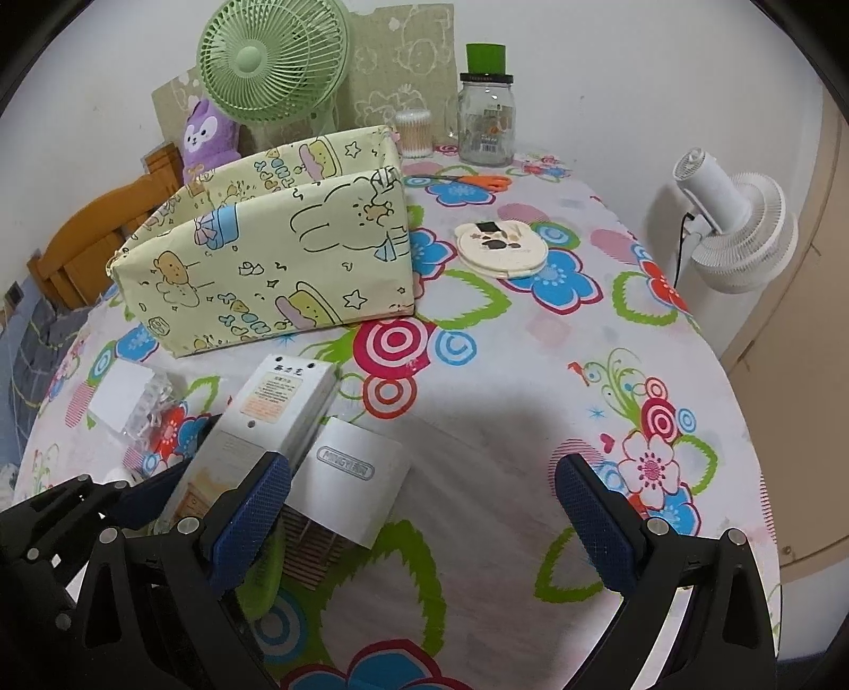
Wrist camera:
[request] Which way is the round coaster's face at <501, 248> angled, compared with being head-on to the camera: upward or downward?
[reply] Up
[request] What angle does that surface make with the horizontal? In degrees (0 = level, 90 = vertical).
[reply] 1°
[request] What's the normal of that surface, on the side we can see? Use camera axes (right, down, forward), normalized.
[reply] [-0.09, -0.65, -0.75]
